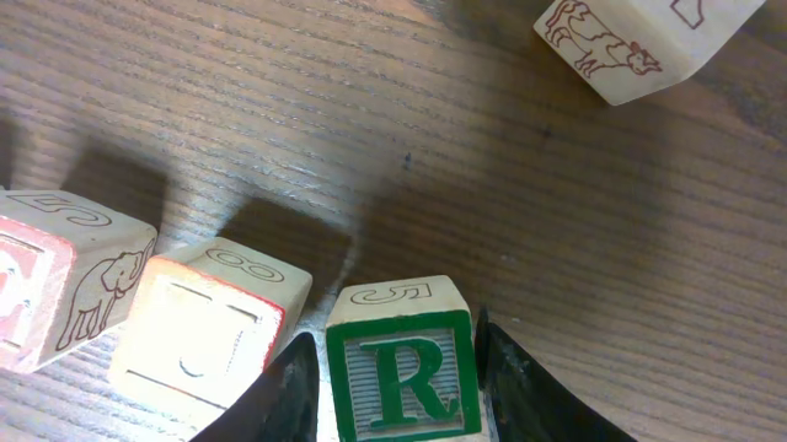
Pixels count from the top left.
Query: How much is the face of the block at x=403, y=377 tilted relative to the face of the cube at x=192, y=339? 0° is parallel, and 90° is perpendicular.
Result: 1°.
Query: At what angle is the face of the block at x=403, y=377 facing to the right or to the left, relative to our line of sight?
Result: 3° right.
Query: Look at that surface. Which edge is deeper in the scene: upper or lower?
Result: Lower.
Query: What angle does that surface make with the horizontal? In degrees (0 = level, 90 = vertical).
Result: 1°.
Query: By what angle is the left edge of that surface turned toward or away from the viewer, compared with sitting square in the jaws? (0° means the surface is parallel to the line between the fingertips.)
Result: 1° toward.
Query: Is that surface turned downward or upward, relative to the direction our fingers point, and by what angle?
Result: 20° up.
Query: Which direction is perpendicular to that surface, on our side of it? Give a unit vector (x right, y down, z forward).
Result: [0.03, 0.08, -1.00]
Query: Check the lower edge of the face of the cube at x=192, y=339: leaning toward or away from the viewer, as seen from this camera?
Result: Away.
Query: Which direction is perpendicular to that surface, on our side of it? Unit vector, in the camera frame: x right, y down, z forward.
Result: [0.02, 0.09, -1.00]
